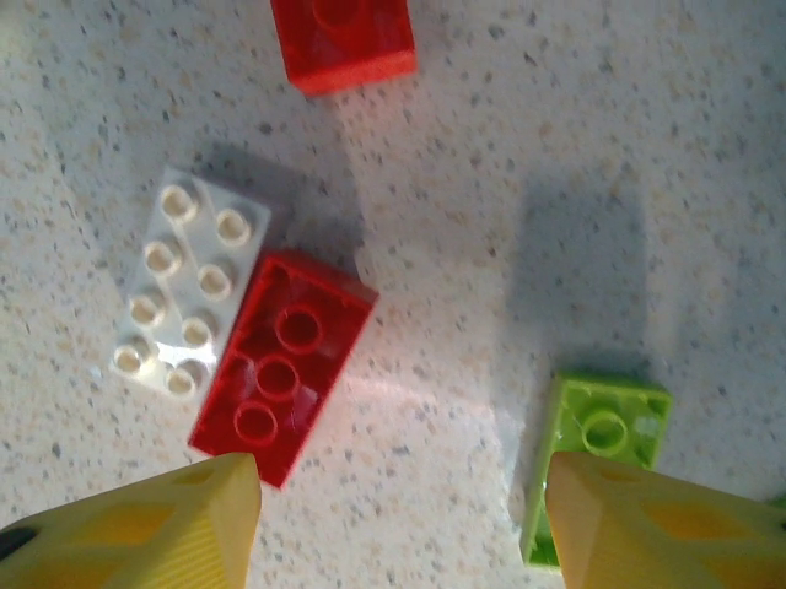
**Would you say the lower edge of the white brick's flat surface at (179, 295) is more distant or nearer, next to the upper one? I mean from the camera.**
more distant

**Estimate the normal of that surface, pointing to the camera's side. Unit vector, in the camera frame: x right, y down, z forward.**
[-0.07, 0.21, -0.98]

